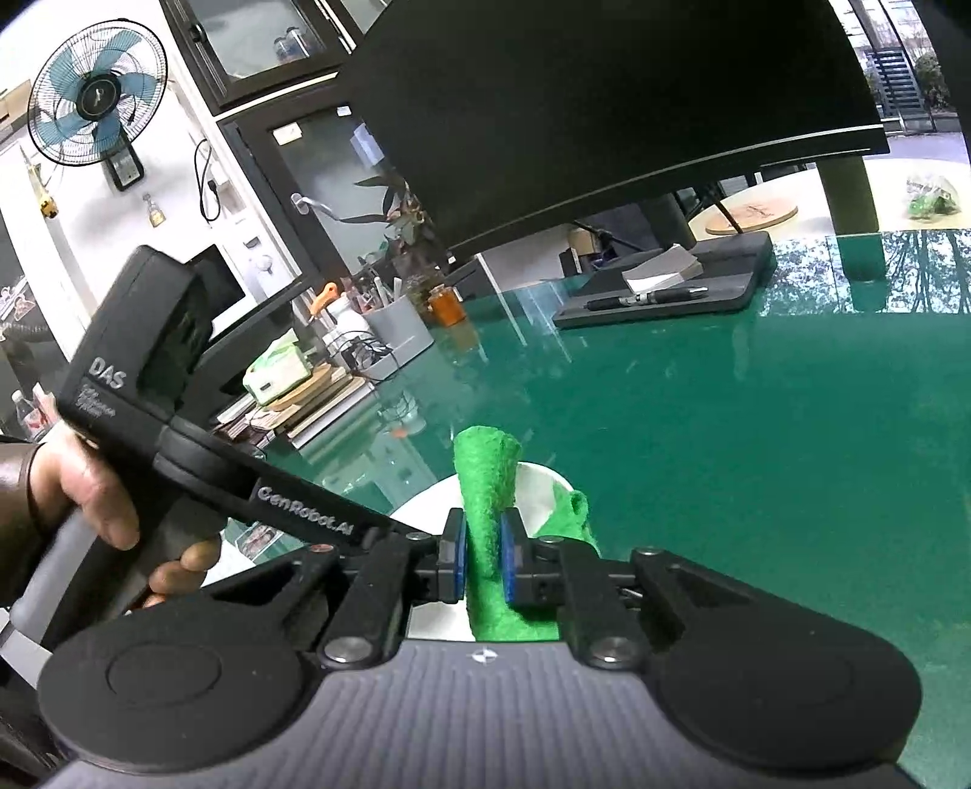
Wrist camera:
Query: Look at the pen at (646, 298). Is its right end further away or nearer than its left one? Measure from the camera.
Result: nearer
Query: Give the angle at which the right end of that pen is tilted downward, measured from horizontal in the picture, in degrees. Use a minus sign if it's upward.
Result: -7
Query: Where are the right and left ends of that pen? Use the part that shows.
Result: (708, 292) and (584, 306)
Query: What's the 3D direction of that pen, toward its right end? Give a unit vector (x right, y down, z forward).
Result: (0.58, 0.03, -0.81)
